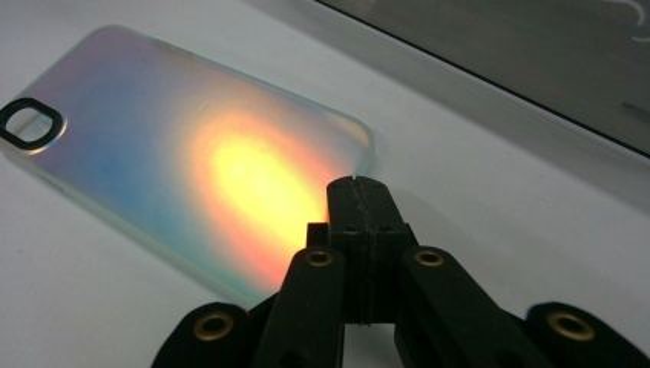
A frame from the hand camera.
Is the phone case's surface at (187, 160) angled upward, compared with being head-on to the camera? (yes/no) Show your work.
Normal (right, down, forward): x=-0.07, y=-0.46, z=-0.88
Result: Yes
